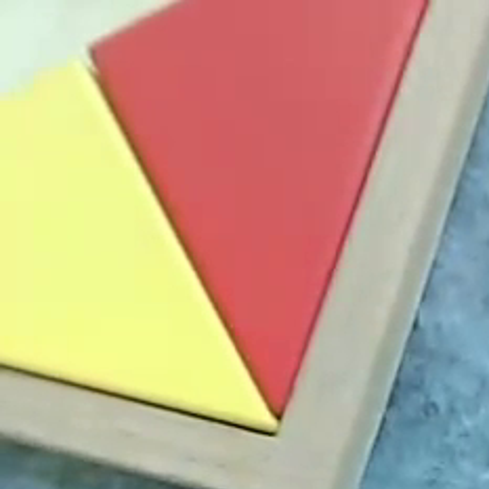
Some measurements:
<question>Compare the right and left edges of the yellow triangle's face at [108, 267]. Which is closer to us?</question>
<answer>The right edge.</answer>
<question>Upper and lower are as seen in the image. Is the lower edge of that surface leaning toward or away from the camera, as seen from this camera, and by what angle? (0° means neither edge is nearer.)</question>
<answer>25° toward the camera.</answer>
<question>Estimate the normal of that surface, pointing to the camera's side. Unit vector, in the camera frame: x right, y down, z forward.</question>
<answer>x=-0.40, y=-0.40, z=-0.82</answer>
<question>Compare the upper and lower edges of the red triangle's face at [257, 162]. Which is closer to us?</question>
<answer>The lower edge.</answer>
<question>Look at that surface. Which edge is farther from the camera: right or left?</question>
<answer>The left edge.</answer>
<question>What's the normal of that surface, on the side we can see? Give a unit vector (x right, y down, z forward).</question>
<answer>x=-0.39, y=-0.40, z=-0.83</answer>
